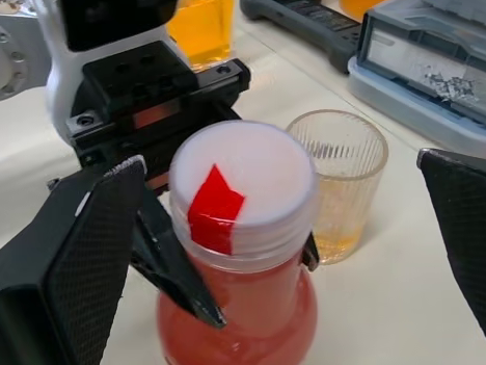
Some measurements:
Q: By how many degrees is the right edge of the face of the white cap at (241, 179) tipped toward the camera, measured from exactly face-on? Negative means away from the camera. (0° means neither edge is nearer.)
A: -2
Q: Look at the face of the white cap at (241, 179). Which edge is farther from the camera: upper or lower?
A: The upper edge
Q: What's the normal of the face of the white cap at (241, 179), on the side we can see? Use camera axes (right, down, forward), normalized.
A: (0.03, -0.61, -0.79)
